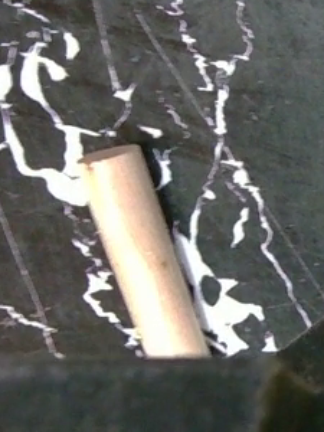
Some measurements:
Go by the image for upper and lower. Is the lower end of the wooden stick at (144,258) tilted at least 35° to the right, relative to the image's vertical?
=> no
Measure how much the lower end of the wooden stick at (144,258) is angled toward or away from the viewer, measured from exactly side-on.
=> away by 19°
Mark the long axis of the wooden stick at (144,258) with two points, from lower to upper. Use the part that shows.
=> (183,365) and (104,150)
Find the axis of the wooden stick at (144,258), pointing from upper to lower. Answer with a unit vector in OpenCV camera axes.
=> [0.30, 0.92, 0.26]
